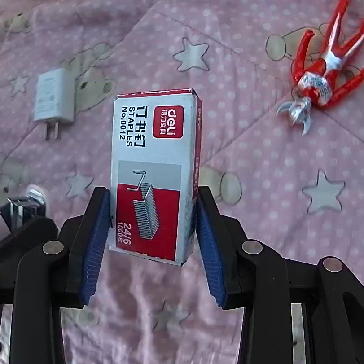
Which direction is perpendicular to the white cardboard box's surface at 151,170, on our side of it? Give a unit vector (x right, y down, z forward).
[-0.34, 0.09, -0.94]
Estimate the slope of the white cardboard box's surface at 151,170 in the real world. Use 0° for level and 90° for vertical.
6 degrees.
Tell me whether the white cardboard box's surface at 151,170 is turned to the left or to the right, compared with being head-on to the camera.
Left.
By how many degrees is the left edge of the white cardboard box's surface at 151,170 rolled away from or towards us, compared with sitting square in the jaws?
Away by 27 degrees.
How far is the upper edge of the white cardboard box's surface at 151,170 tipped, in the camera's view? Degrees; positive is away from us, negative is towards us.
-3
